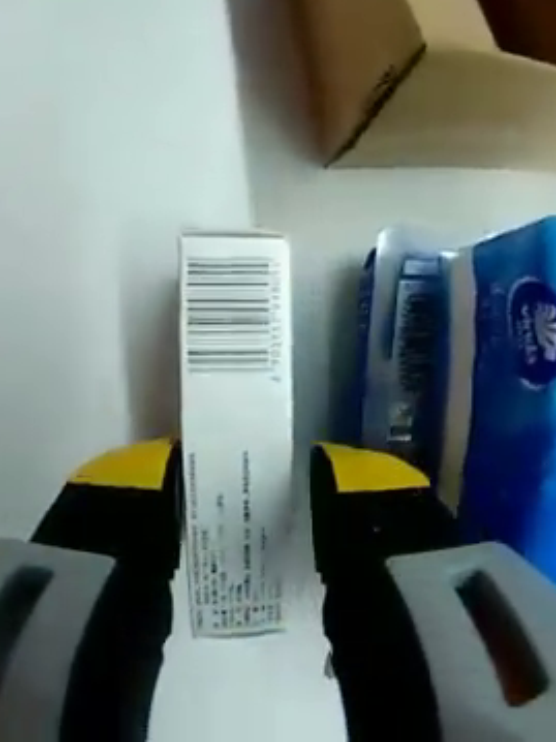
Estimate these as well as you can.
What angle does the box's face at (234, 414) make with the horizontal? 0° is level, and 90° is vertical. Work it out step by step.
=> Normal (right, down, forward): x=0.15, y=0.12, z=-0.98
Up: x=0.21, y=0.10, z=-0.97
Result: 3°
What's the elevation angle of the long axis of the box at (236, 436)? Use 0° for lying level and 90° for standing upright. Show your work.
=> Ends: lower (235, 635); upper (236, 232)
Axis, upper to lower (right, down, forward): x=0.00, y=0.99, z=0.12
Up: x=0.21, y=0.10, z=-0.97
Result: 1°
